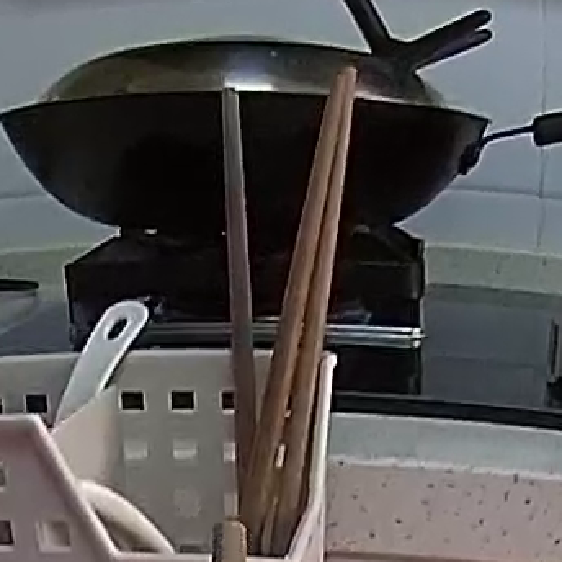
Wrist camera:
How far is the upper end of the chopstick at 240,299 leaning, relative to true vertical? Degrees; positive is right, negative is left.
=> 0
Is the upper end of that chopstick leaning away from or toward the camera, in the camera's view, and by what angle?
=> 15° away
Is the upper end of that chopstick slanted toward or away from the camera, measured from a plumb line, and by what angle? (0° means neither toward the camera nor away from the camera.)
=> 22° away
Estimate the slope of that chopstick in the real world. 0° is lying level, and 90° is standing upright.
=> 68°
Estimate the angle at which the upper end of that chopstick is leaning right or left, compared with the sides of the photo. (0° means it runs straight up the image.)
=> 3° left
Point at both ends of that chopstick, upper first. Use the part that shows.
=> 229,88 and 248,513
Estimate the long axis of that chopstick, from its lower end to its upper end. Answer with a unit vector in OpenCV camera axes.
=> (-0.04, -0.96, 0.26)
